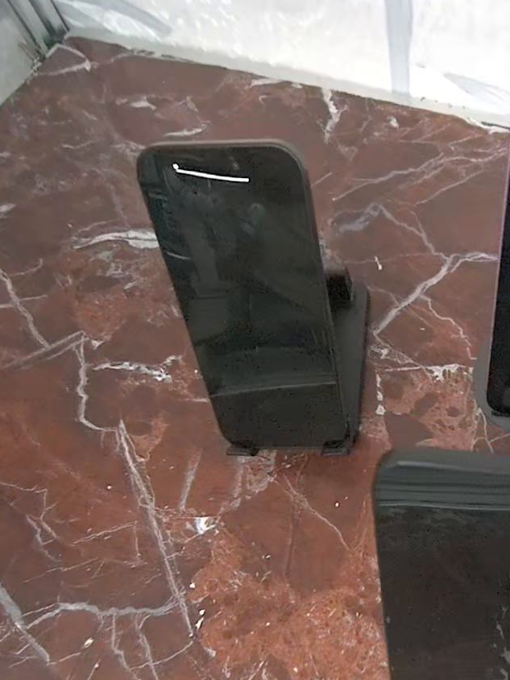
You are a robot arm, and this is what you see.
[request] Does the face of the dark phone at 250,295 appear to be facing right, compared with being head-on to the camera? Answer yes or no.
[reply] no
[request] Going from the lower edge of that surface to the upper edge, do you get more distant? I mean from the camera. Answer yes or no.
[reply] no
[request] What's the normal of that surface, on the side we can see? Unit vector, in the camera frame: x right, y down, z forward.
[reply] x=-0.29, y=0.49, z=-0.82
